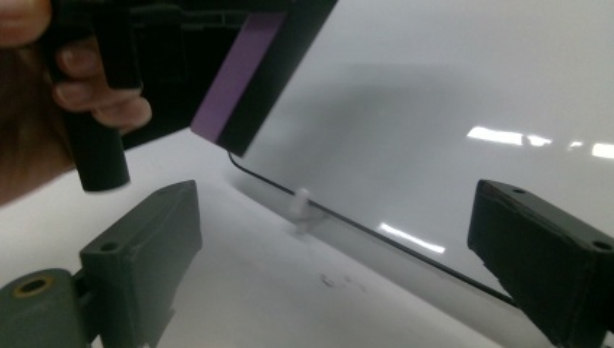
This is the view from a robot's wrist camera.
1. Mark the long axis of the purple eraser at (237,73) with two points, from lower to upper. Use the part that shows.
(201,136) and (274,6)
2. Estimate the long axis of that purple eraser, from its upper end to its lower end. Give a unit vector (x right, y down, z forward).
x=-0.55, y=0.79, z=0.27
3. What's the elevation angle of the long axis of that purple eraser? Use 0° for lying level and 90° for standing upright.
47 deg
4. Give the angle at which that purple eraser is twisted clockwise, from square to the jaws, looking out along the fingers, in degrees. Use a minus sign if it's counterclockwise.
33
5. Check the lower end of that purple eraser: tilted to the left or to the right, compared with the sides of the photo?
to the left
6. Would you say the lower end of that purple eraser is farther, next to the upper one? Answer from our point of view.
yes
